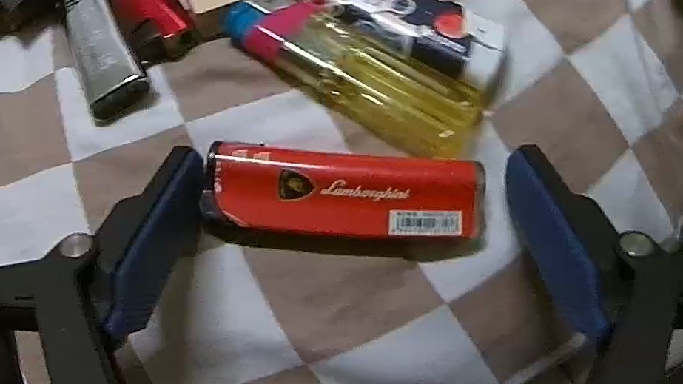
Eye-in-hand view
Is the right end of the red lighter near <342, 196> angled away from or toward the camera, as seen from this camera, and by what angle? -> 0°
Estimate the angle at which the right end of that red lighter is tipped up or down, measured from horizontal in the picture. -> 4° down
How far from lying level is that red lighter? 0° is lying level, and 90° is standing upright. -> 0°
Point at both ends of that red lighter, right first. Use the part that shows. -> <481, 201> and <203, 180>
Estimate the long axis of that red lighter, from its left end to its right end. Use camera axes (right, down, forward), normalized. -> x=1.00, y=0.08, z=0.00
